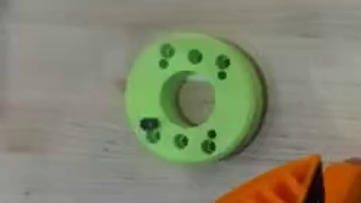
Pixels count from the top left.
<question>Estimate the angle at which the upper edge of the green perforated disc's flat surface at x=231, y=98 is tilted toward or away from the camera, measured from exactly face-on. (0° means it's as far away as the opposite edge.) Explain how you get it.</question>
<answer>Normal (right, down, forward): [-0.47, -0.04, -0.88]
Result: 3° away from the camera</answer>
